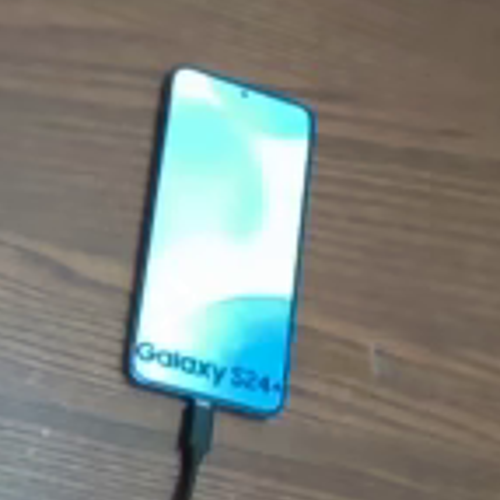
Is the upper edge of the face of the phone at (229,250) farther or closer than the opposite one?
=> Farther
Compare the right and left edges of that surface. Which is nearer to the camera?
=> The left edge
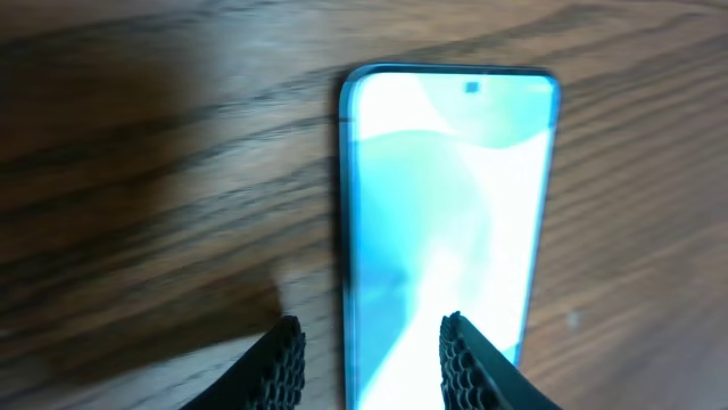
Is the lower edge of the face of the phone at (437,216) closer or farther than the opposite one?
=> Farther
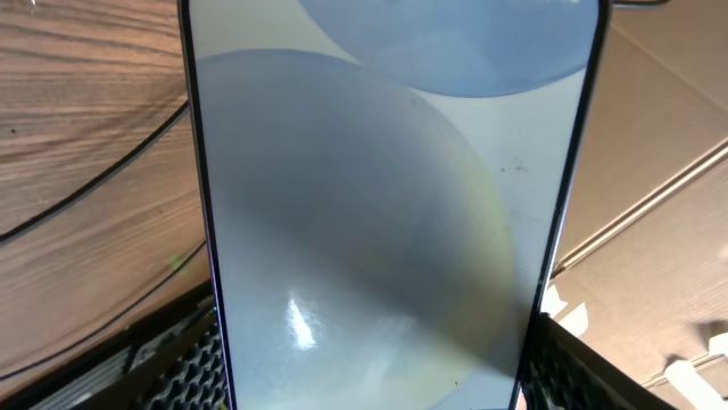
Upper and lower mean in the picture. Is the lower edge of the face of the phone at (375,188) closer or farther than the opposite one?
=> Farther
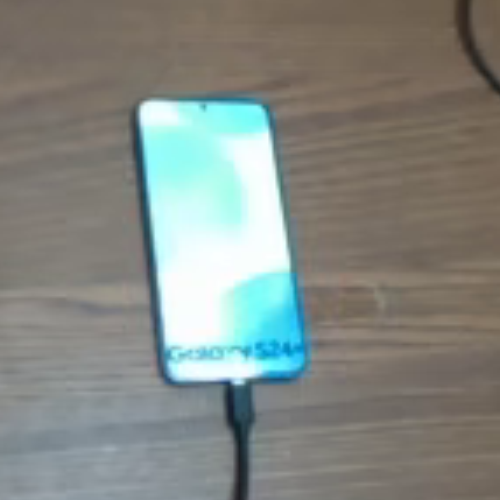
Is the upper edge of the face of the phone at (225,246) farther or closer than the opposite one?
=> Farther
